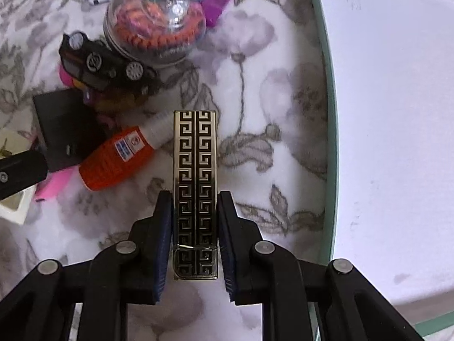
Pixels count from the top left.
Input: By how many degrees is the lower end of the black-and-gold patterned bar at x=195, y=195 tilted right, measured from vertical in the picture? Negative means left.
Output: 0
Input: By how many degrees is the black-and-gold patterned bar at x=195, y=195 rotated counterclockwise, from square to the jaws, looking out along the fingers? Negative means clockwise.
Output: 0
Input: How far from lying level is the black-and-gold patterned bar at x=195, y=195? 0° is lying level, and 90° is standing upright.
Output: 3 deg
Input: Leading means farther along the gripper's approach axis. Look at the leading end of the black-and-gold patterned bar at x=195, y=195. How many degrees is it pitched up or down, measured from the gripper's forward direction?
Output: 61 deg up
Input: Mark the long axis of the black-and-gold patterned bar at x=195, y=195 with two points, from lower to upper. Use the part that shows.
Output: x=195, y=280 and x=195, y=110
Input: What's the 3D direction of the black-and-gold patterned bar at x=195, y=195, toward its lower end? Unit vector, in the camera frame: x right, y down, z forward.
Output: x=0.02, y=0.99, z=-0.10
